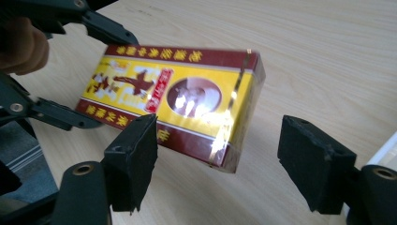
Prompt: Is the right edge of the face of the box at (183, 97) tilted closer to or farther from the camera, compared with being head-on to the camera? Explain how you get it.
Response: Normal (right, down, forward): [-0.40, -0.31, -0.86]
Result: closer

